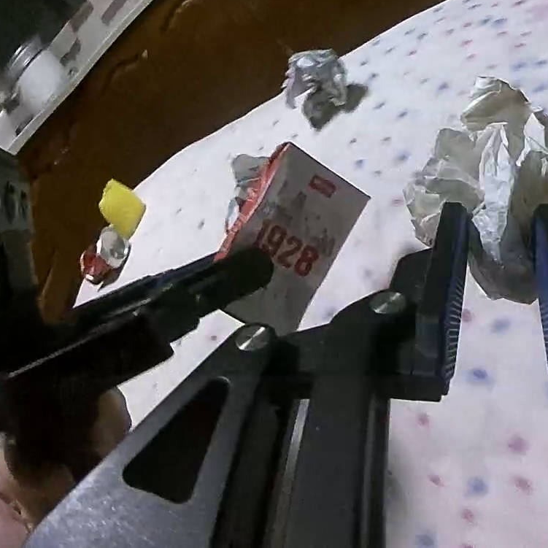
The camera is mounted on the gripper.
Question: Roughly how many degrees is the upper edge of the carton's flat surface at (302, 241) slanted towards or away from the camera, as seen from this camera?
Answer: towards by 8 degrees

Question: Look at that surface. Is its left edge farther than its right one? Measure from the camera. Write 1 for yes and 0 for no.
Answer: 0

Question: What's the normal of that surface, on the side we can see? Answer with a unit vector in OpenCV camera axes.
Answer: [0.42, 0.18, -0.89]

